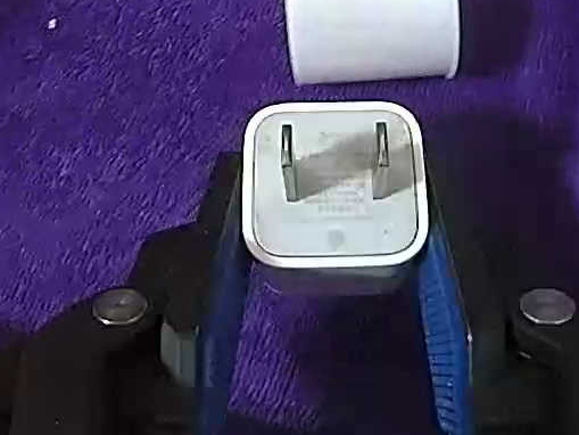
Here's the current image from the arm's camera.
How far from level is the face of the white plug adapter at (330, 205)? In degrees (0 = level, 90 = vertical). 6 deg
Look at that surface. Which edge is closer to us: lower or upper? The lower edge
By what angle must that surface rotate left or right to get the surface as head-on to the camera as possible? Turn it 3 deg right
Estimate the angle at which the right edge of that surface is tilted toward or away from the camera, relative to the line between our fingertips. 3 deg toward the camera
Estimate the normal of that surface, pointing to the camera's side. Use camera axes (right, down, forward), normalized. [-0.11, -0.28, -0.95]
